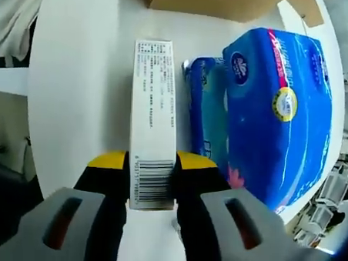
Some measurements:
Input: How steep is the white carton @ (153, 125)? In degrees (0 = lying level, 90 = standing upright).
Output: 10 deg.
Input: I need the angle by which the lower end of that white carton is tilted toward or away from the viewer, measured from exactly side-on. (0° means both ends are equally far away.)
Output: 2 deg toward.
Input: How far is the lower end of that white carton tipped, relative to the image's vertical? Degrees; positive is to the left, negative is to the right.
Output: 1
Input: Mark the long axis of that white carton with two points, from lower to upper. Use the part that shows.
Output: (150, 209) and (154, 40)
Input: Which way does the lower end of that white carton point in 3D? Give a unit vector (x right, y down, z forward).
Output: x=0.00, y=1.00, z=0.00
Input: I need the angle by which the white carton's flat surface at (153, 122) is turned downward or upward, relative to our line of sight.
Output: 3 deg up.
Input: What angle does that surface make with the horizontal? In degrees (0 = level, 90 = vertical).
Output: 11 deg.
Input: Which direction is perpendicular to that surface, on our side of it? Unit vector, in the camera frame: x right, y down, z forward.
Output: x=0.24, y=0.00, z=-0.97
